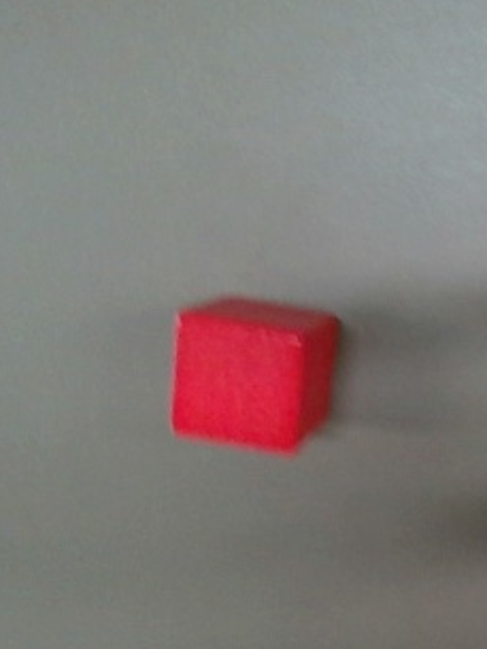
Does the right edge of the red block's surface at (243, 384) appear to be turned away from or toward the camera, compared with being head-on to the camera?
Toward
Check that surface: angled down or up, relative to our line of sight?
Down
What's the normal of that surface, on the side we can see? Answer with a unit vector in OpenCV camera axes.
[-0.35, 0.14, -0.93]
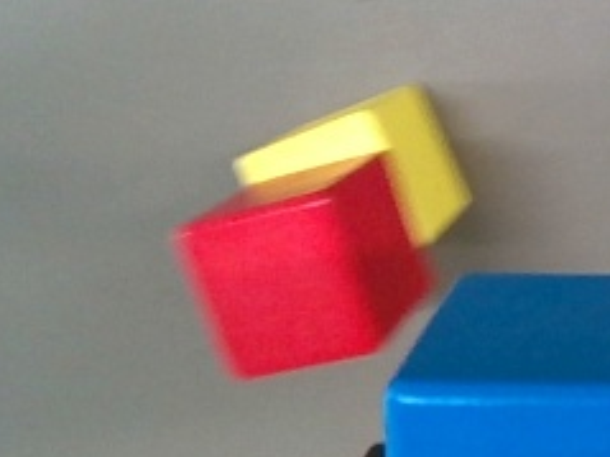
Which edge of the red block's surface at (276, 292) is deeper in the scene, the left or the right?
Left
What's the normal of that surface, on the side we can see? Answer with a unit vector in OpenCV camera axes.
[-0.44, 0.28, -0.85]
